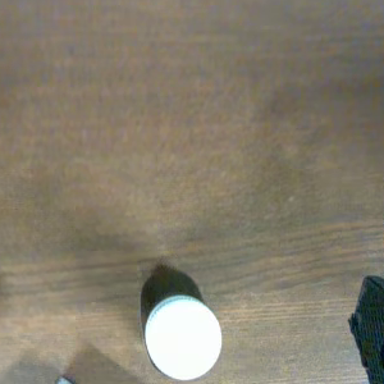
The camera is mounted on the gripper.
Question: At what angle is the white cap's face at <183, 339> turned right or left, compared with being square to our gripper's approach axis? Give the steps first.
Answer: Normal (right, down, forward): x=0.12, y=-0.18, z=-0.98
Fingers: x=-0.07, y=-0.52, z=0.85
Result: 3° right

